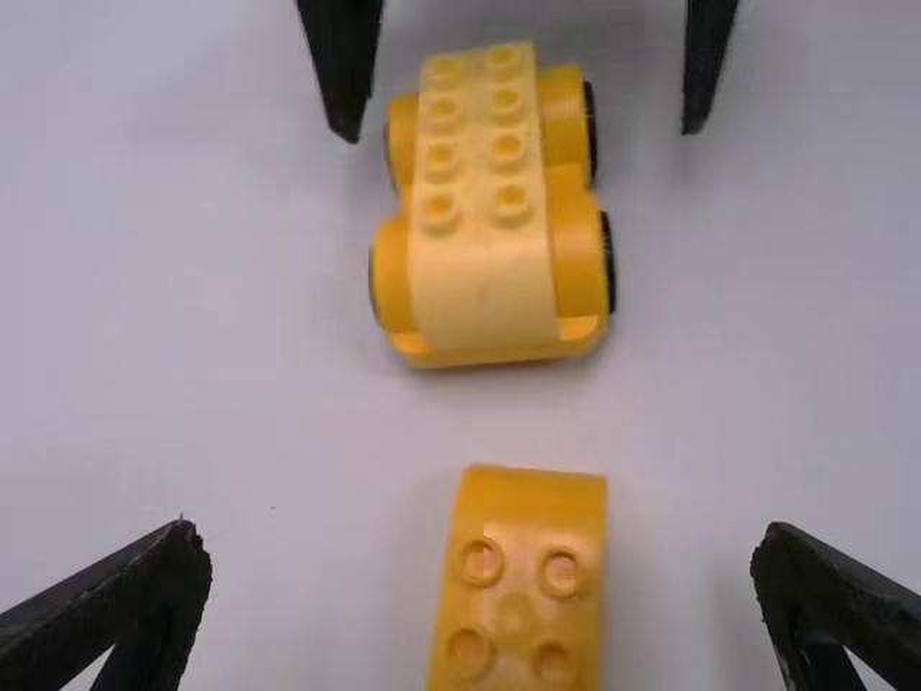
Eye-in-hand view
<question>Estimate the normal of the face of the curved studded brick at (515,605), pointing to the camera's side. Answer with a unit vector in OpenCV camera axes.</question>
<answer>x=-0.19, y=-0.38, z=-0.90</answer>
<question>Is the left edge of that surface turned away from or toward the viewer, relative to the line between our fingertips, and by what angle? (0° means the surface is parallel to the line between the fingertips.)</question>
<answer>10° away.</answer>
